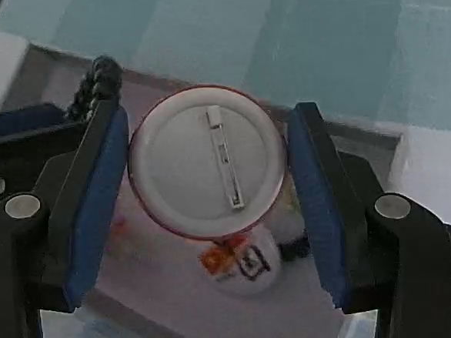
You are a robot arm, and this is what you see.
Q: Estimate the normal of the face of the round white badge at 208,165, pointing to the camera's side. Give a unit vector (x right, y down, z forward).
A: (0.06, -0.09, -0.99)
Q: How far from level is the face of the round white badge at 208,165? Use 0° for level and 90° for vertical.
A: 26 deg.
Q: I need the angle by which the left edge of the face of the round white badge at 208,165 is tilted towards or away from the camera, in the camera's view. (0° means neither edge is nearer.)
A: 1 deg towards.
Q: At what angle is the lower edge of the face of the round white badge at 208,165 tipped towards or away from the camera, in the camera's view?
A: 5 deg towards.
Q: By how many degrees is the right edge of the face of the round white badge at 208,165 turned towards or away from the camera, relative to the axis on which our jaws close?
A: 1 deg away.
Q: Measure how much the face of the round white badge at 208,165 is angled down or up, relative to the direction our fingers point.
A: 41 deg up.
